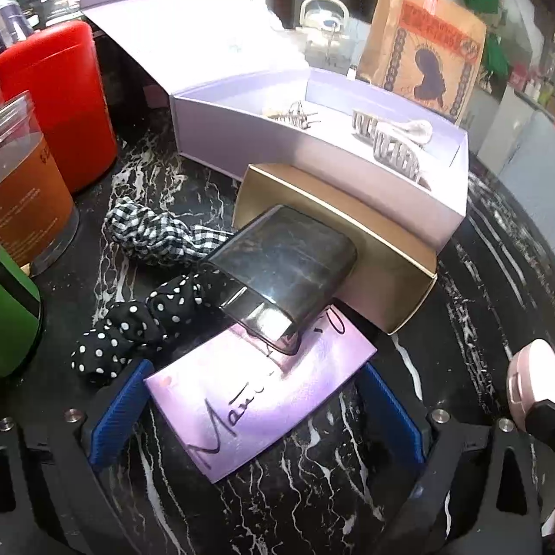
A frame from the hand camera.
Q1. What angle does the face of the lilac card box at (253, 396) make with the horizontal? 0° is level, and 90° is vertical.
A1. 2°

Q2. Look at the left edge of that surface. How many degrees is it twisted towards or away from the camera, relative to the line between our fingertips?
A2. 2° towards the camera

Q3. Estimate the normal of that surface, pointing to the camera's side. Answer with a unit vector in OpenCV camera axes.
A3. x=0.13, y=-0.53, z=-0.84

